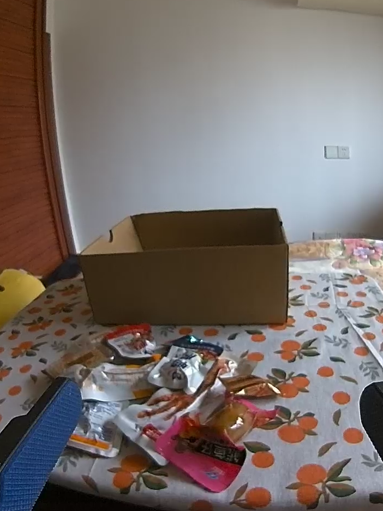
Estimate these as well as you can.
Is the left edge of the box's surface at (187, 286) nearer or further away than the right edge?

further away

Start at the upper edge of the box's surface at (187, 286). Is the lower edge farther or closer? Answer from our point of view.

farther

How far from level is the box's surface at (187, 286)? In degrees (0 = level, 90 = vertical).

88°

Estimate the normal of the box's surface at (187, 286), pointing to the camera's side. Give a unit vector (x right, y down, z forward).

(-0.16, 0.38, -0.91)

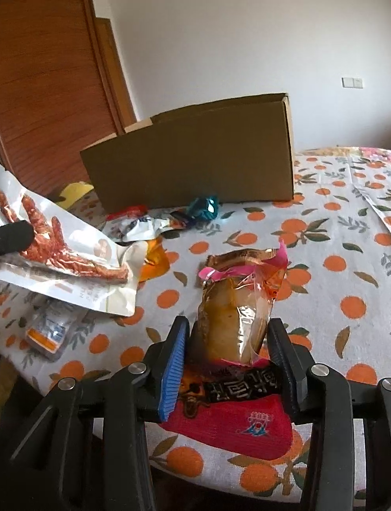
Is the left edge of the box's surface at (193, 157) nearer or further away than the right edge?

further away

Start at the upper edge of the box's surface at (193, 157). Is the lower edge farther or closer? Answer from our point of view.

farther

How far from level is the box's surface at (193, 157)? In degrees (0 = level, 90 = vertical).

88°

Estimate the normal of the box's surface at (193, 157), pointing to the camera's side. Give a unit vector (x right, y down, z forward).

(-0.31, 0.67, -0.67)

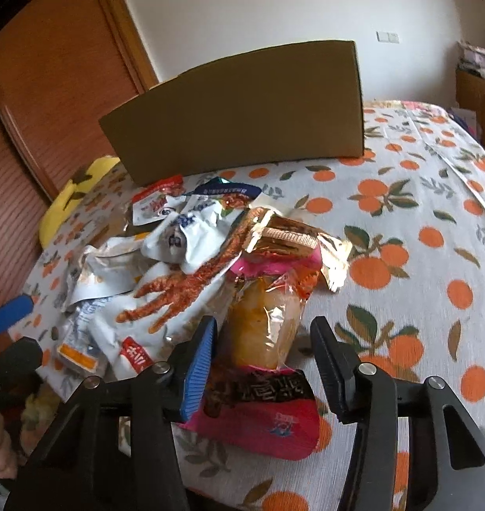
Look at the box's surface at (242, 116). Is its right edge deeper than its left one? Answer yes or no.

no

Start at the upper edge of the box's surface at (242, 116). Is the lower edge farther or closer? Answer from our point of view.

farther

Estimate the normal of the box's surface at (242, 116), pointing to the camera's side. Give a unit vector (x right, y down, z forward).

(-0.23, 0.80, -0.56)

